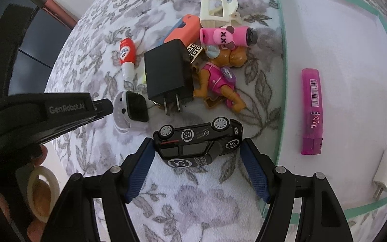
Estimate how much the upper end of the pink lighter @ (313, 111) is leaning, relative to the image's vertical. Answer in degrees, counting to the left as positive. 1
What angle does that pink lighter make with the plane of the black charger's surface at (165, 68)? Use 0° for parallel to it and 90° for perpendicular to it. 3 degrees
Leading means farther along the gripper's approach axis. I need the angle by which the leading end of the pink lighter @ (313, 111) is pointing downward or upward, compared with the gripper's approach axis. Up by 61 degrees
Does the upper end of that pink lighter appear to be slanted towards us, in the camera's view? No
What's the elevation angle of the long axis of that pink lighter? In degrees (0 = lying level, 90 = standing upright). 0 degrees
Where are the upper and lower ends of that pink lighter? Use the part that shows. (309, 67) and (311, 154)
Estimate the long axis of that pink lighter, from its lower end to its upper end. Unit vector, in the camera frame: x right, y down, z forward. x=0.16, y=-0.98, z=0.11
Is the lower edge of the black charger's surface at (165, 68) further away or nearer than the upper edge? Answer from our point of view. Nearer
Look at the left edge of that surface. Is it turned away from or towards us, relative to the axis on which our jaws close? Away
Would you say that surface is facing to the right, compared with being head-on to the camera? No
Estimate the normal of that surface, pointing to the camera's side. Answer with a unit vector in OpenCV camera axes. x=-0.35, y=-0.10, z=-0.93
